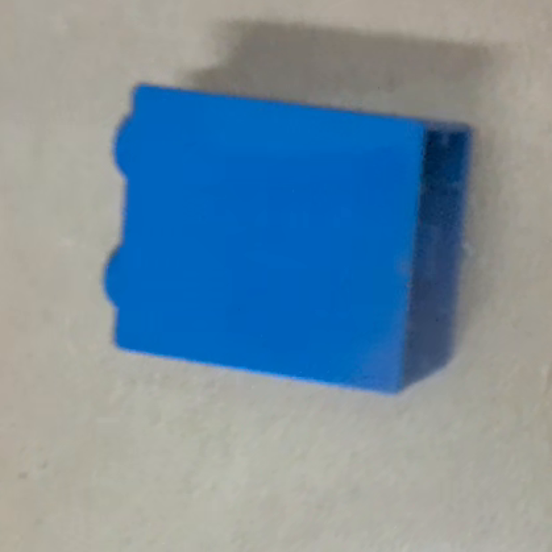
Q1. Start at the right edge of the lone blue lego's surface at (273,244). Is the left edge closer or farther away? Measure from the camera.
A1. farther away

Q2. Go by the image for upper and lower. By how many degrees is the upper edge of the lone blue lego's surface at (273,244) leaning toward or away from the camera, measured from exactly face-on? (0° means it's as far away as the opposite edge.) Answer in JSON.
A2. {"direction": "toward", "degrees": 6}

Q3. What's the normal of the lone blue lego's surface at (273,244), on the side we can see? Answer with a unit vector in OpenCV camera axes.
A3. [-0.53, 0.11, -0.84]

